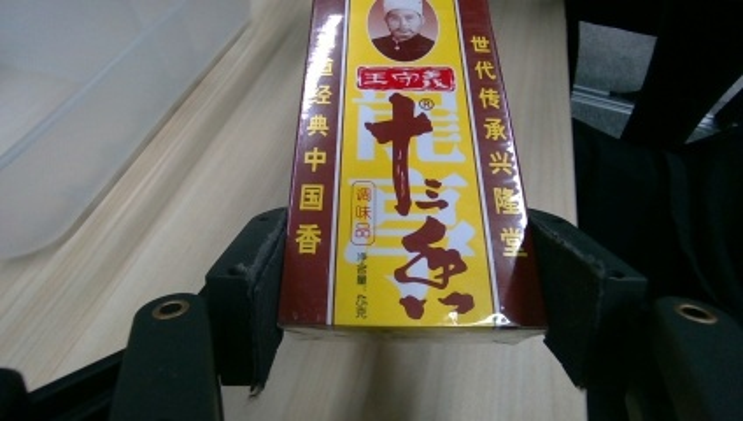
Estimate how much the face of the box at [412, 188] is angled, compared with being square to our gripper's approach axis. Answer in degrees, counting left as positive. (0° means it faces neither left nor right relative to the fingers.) 1
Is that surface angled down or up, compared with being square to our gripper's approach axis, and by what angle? 41 degrees up
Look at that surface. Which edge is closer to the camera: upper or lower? the lower edge
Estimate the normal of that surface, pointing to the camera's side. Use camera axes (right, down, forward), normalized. x=-0.01, y=-0.40, z=-0.92
